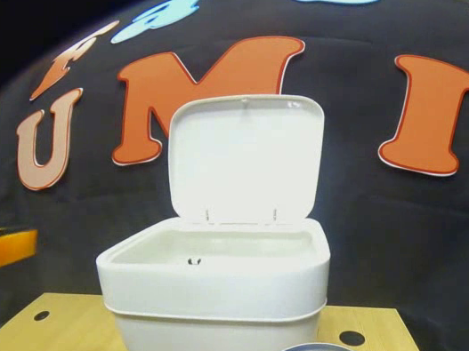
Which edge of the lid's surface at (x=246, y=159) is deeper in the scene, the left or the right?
the left edge

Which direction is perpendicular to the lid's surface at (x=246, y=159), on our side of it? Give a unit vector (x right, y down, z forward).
[-0.26, 0.11, -0.96]

